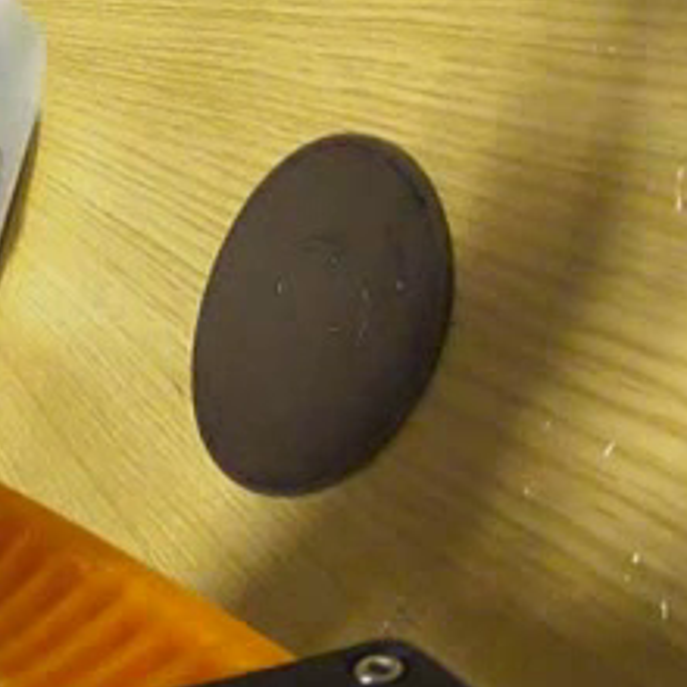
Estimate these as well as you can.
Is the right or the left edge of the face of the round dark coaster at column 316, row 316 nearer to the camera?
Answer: Right.
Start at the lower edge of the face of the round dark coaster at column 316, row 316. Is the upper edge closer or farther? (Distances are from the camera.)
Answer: Farther.
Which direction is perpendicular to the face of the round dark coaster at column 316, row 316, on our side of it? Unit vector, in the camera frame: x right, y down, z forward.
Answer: [-0.72, -0.14, -0.68]
